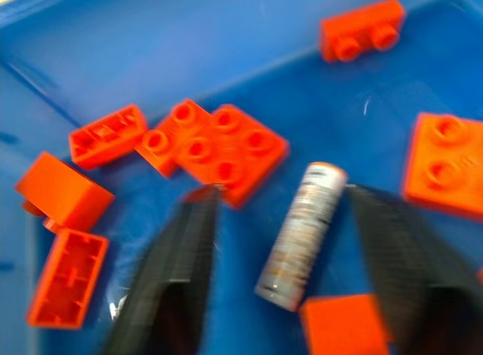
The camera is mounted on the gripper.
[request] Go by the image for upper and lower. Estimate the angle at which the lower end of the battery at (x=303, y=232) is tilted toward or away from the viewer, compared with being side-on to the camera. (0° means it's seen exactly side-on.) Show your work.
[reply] Ends: lower (x=275, y=303); upper (x=330, y=164)
Axis, upper to lower (right, down, forward): [-0.42, 0.86, -0.29]
Result: toward the viewer by 13 deg
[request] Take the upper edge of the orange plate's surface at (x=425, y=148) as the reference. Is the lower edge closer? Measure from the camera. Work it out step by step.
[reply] Normal (right, down, forward): [-0.21, -0.42, -0.88]
Result: yes
